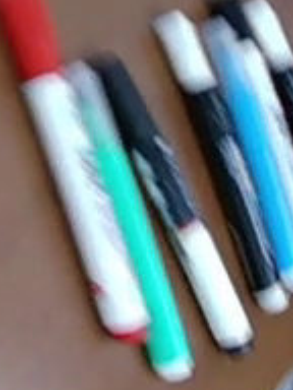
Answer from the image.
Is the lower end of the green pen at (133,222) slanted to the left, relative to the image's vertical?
No.

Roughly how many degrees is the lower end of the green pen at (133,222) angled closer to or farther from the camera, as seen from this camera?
6 degrees farther.

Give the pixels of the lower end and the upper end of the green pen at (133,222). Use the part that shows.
(183,380) and (78,62)

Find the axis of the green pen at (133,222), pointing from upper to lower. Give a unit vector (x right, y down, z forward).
x=0.33, y=0.94, z=0.08

